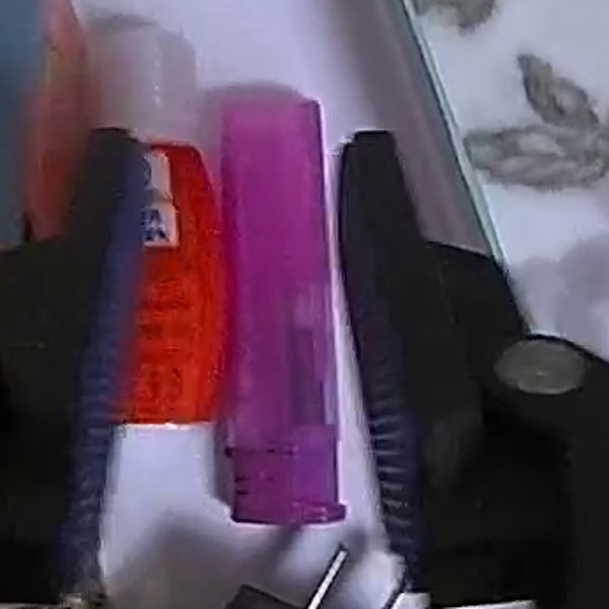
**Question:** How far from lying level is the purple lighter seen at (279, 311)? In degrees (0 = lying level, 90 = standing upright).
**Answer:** 5 degrees

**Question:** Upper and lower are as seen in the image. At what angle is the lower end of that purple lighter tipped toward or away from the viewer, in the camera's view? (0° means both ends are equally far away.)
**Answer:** 11 degrees toward

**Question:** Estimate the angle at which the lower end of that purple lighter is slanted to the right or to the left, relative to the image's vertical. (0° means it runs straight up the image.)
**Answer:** 1 degree right

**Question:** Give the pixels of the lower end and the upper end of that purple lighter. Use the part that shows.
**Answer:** (283, 525) and (274, 96)

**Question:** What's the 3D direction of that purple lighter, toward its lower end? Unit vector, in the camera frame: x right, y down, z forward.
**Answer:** (0.03, 0.98, -0.19)

